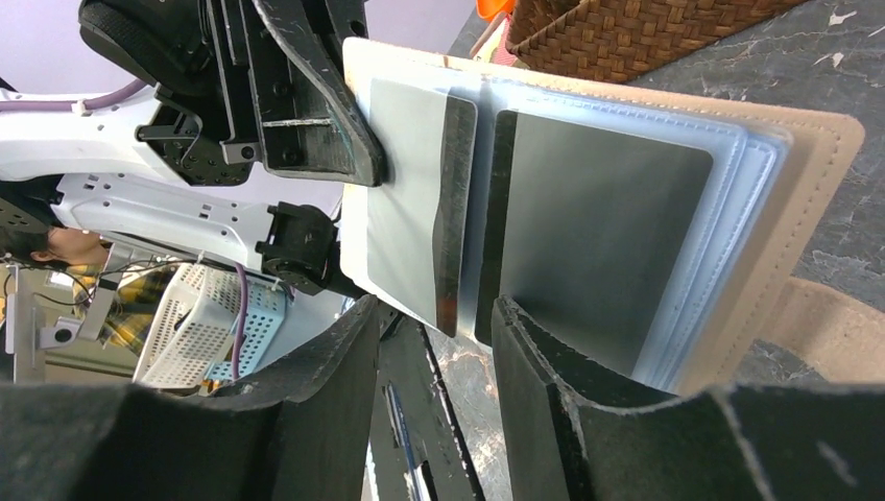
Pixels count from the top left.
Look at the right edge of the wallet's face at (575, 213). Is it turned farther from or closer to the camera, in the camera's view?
Closer
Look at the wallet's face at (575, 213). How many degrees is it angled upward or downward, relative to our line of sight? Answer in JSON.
{"direction": "down", "degrees": 16}
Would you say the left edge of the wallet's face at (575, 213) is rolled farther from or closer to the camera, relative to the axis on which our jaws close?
Farther
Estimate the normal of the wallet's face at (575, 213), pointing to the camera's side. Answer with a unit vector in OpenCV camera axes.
x=-0.60, y=0.32, z=-0.73
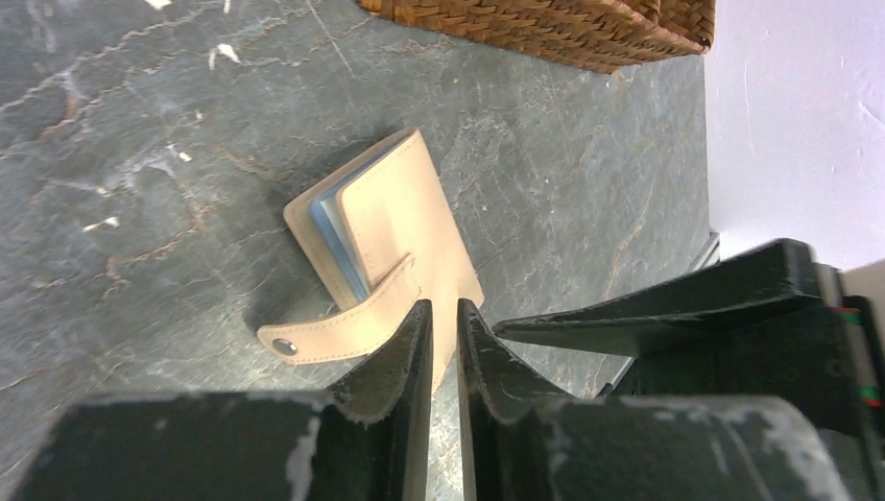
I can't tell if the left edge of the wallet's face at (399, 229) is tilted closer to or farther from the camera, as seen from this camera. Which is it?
Closer
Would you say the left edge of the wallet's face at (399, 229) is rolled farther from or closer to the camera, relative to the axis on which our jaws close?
Closer
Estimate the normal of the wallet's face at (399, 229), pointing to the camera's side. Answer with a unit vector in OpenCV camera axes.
x=0.84, y=0.01, z=-0.53
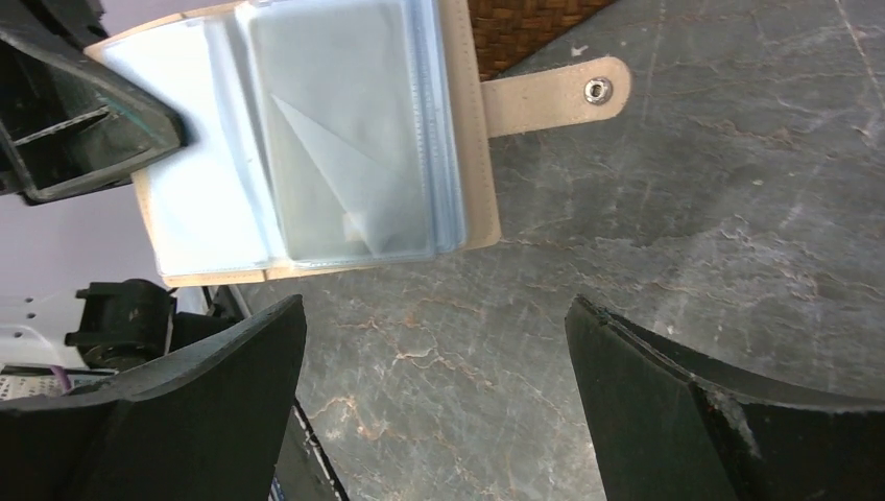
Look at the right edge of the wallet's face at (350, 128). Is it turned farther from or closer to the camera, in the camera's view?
Closer
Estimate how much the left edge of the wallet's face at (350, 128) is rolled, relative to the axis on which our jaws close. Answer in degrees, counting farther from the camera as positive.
6
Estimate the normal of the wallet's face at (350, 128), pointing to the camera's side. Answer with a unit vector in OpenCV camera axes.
x=-0.09, y=0.24, z=-0.97
